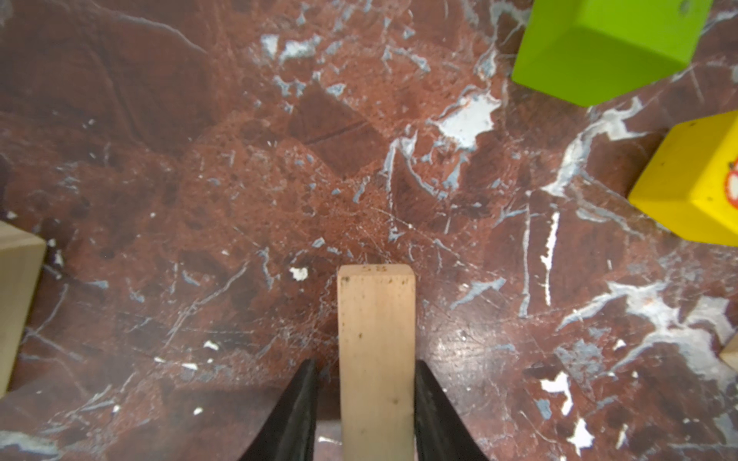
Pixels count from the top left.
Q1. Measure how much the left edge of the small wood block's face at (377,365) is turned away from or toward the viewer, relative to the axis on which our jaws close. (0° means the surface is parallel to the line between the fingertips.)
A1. 0 degrees

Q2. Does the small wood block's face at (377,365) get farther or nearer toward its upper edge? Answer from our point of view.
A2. nearer

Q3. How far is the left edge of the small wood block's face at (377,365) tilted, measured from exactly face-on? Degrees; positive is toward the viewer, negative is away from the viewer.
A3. 3

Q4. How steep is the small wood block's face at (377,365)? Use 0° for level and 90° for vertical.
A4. 0 degrees

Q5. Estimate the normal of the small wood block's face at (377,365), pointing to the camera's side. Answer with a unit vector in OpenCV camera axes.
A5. [0.02, 0.11, -0.99]

